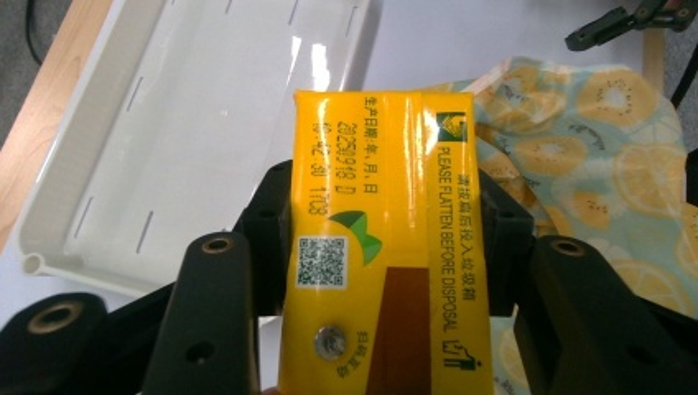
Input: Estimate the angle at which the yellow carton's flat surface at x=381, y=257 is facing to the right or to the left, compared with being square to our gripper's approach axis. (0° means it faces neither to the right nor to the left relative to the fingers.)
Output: 0 degrees
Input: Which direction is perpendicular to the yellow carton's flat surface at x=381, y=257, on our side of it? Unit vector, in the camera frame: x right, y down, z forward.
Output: x=0.00, y=-0.27, z=-0.96
